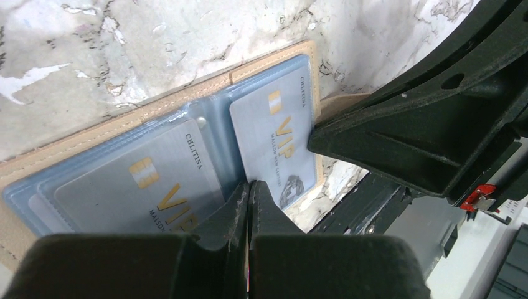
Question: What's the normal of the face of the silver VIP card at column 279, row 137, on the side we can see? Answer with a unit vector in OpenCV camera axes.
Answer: [0.66, 0.30, -0.70]

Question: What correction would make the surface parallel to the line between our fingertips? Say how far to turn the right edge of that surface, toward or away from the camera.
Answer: Turn it 41 deg toward the camera.

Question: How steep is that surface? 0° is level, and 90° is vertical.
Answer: 2 deg.

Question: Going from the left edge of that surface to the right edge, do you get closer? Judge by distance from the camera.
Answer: No.

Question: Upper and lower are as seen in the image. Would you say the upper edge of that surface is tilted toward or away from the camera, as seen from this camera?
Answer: Toward the camera.

